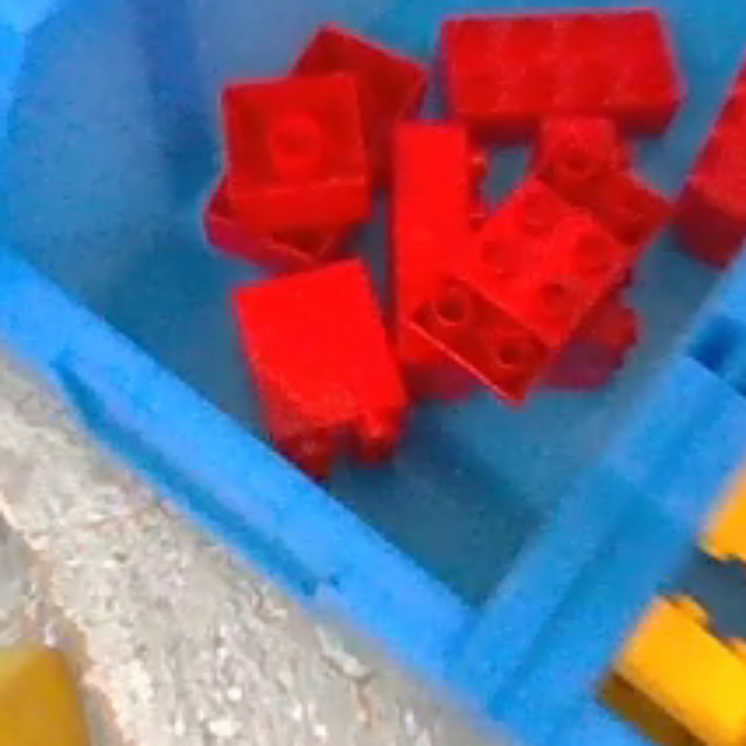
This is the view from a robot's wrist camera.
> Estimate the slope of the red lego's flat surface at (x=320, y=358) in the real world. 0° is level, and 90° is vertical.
1°
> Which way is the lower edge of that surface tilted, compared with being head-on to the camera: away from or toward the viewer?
toward
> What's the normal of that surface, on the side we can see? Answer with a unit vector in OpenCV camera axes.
[0.02, -0.33, -0.94]
